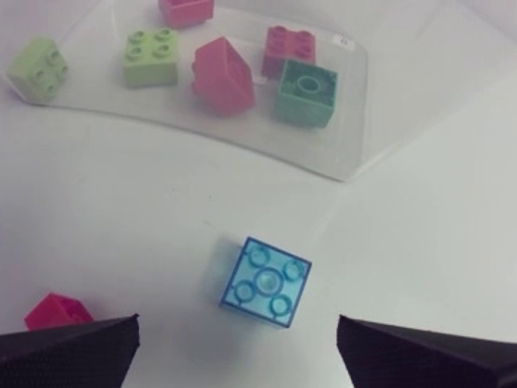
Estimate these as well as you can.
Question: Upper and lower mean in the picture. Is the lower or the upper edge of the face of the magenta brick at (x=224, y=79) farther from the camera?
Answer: the lower edge

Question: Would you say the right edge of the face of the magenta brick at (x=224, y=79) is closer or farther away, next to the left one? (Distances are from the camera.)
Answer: closer

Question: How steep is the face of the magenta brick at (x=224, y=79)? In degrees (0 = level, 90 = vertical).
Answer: 84 degrees

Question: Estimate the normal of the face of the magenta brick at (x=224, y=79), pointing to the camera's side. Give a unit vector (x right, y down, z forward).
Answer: x=-0.27, y=0.91, z=-0.33

